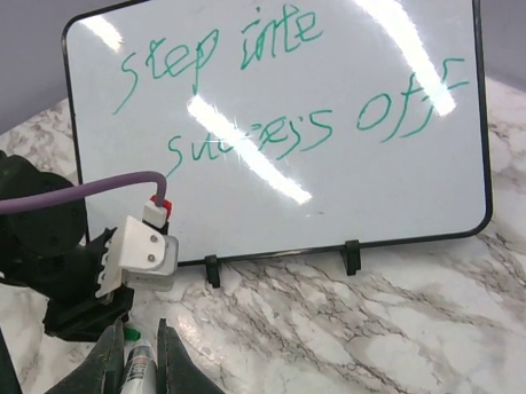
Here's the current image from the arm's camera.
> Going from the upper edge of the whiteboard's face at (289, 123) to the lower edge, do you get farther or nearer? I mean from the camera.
nearer
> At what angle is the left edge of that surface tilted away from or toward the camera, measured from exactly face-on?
0 degrees
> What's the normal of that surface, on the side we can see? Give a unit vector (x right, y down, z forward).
[-0.05, -0.07, -1.00]
